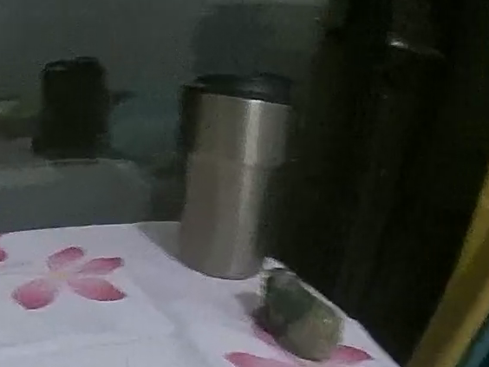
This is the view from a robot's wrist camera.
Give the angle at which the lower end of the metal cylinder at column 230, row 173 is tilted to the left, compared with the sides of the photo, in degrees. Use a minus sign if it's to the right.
7
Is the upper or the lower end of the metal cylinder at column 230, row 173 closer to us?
Upper
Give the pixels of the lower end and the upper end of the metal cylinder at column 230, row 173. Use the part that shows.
column 215, row 276 and column 241, row 72
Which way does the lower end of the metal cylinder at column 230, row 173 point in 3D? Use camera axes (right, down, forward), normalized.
x=-0.16, y=0.97, z=0.20
